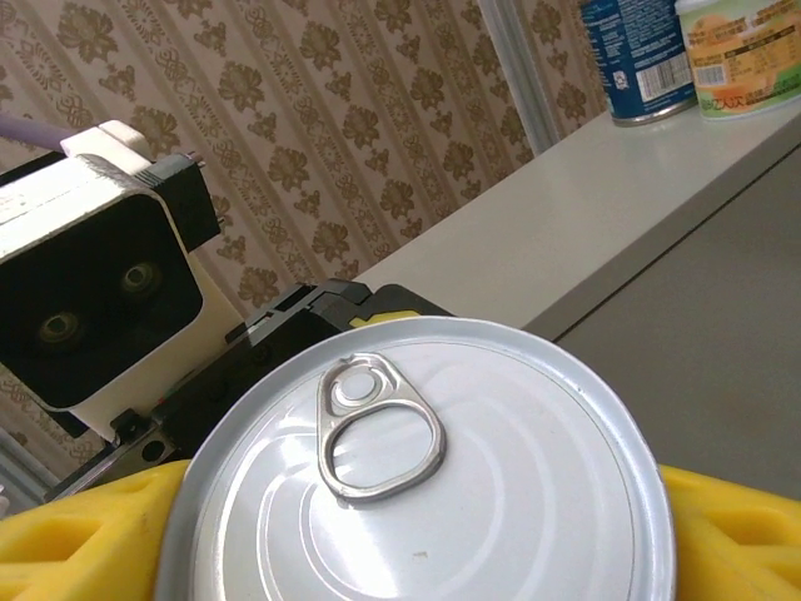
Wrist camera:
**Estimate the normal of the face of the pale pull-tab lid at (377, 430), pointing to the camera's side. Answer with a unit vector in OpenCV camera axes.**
[-0.28, -0.68, -0.68]

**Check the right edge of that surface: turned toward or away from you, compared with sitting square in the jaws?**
toward me

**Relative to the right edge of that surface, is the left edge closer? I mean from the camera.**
no

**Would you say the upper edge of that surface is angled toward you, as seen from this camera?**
no

